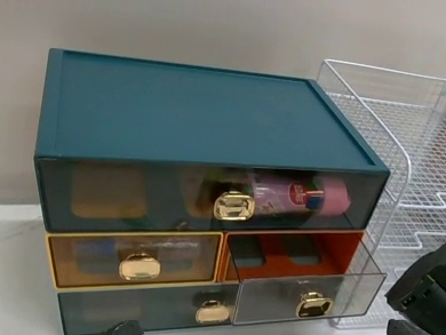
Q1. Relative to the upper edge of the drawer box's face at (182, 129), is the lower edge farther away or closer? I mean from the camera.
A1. Closer.

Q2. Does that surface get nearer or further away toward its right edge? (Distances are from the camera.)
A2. Further away.

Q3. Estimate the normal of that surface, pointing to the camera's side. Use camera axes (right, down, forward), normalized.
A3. (0.15, -0.85, -0.50)

